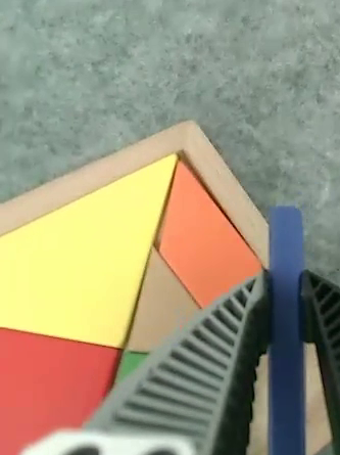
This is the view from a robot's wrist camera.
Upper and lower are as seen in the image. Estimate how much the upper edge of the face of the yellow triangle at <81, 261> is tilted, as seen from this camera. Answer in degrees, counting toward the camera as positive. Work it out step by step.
Normal (right, down, forward): (-0.08, -0.33, -0.94)
Result: -16
